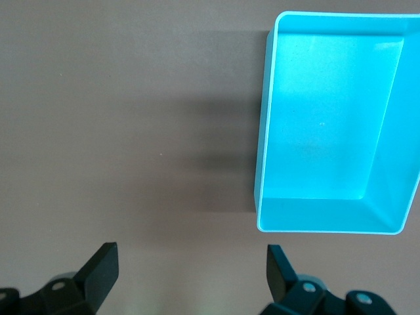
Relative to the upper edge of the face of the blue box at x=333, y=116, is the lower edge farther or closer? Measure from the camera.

farther

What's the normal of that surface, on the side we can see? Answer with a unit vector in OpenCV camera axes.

(-0.03, 0.32, -0.95)

